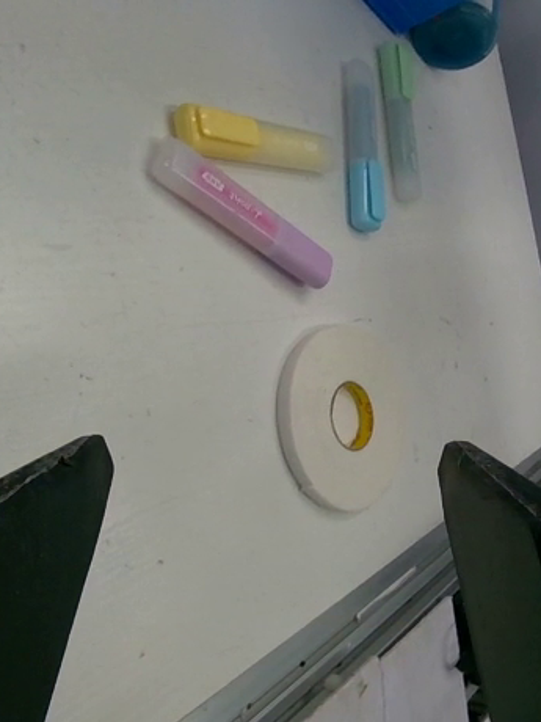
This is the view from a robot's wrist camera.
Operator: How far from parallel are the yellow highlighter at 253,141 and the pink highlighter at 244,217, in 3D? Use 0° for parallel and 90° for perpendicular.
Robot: 33 degrees
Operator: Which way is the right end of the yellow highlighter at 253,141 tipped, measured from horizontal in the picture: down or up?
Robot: down
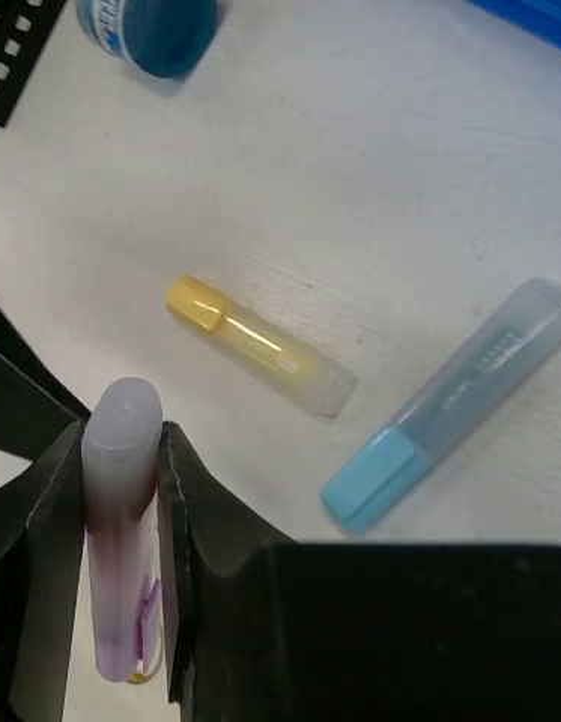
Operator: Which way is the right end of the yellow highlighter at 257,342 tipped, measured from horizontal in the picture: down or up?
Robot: down
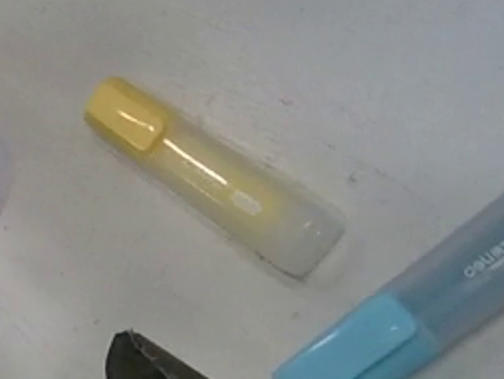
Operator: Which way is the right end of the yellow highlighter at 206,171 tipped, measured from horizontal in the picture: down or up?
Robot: down
